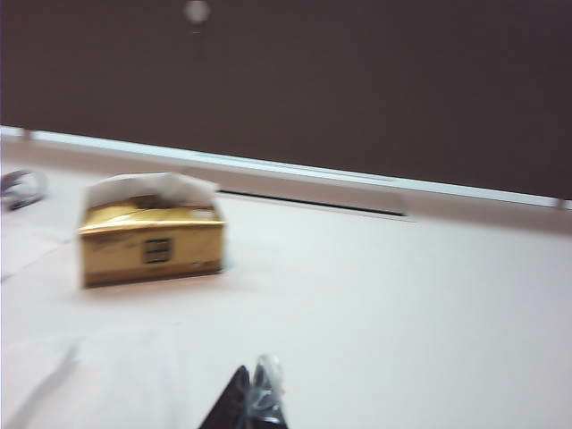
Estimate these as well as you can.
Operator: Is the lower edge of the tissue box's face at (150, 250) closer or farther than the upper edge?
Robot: farther
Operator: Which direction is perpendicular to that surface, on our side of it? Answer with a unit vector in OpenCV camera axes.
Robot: (0.38, 0.39, -0.84)
